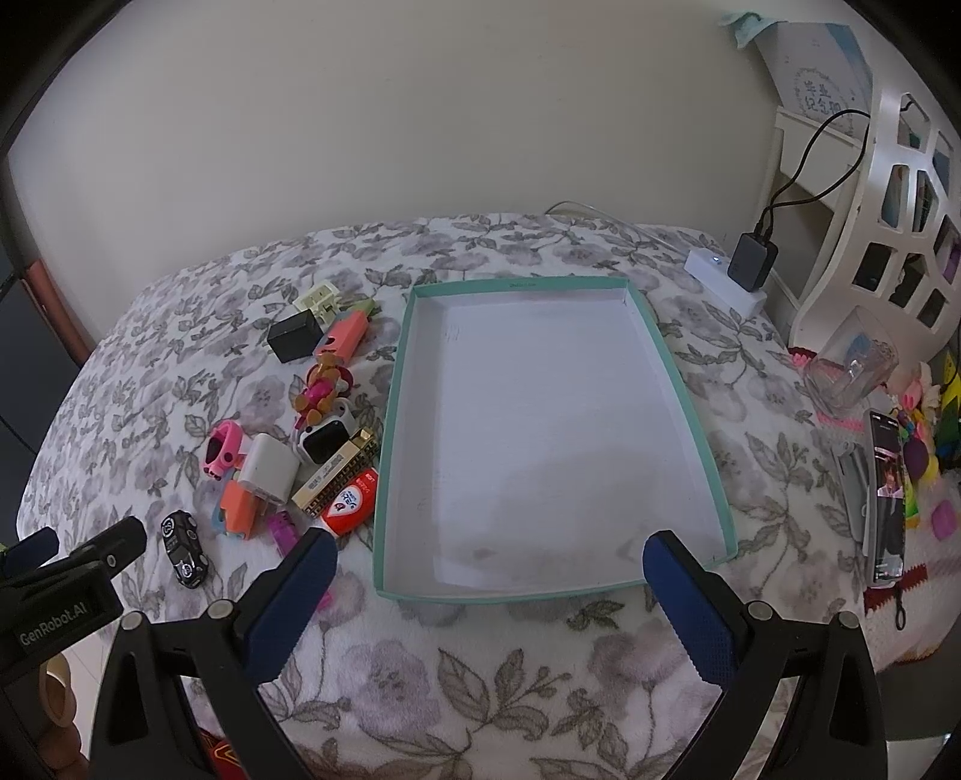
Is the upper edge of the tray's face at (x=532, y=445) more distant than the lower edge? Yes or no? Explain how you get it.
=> Normal (right, down, forward): x=-0.08, y=-0.64, z=-0.77
Result: yes
